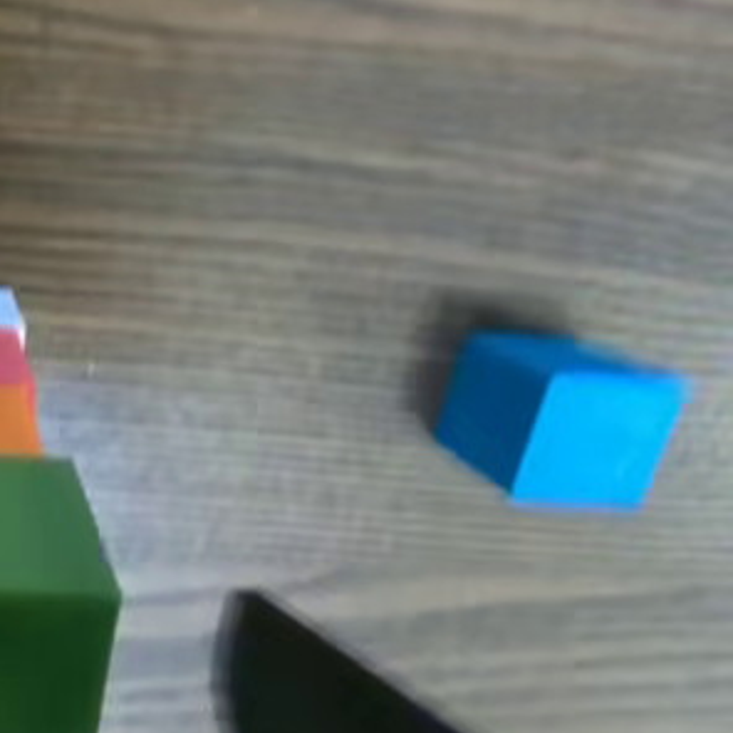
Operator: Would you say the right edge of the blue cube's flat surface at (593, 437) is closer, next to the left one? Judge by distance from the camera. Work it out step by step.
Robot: Normal (right, down, forward): (0.44, 0.31, -0.84)
Result: No.
